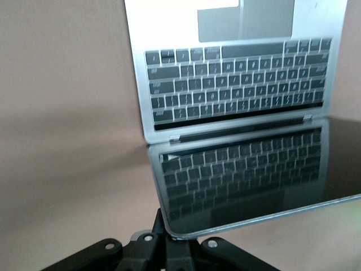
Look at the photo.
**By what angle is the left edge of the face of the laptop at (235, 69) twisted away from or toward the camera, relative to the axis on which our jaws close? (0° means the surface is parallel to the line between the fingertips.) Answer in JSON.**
{"direction": "toward", "degrees": 13}

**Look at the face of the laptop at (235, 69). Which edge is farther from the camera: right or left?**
Right.

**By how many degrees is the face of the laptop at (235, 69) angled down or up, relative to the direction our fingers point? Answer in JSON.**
{"direction": "down", "degrees": 14}

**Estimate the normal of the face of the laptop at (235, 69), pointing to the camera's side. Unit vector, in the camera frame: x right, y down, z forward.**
(0.22, 0.31, -0.92)

